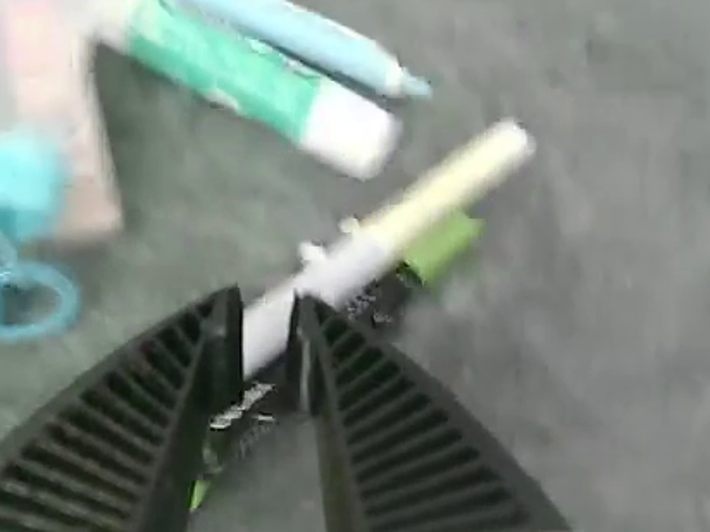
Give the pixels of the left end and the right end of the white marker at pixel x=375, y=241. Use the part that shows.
x=226, y=349 and x=526, y=132
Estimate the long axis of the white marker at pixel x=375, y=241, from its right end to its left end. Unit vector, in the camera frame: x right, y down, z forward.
x=-0.74, y=0.54, z=-0.41
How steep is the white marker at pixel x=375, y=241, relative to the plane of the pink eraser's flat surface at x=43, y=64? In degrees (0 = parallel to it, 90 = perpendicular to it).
0°
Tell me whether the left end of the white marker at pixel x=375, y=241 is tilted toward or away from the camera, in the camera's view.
toward
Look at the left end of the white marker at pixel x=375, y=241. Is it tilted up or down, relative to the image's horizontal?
down
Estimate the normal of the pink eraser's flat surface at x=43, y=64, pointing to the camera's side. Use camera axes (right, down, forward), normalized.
x=0.38, y=-0.18, z=-0.91
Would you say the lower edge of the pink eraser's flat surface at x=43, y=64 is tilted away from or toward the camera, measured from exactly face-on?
toward
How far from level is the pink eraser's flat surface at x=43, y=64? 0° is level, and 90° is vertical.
1°
